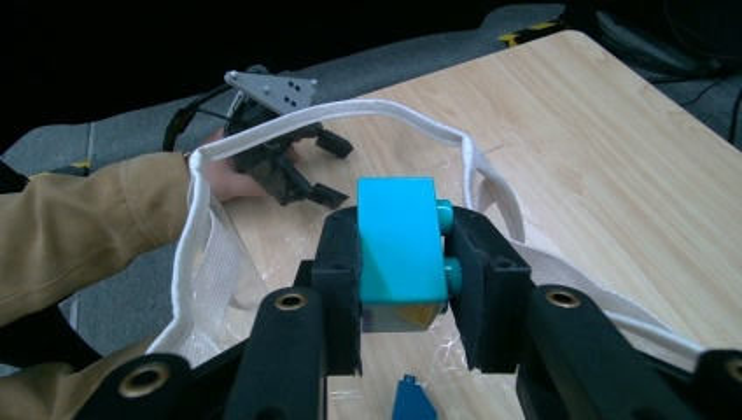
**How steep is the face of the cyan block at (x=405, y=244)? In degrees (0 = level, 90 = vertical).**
4 degrees

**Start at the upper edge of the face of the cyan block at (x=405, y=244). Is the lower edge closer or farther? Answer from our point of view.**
Closer

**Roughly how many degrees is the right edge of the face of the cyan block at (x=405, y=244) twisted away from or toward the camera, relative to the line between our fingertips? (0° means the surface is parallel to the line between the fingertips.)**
2 degrees toward

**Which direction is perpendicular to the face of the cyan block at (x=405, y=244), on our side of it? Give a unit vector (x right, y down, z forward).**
x=-0.03, y=-0.52, z=-0.86

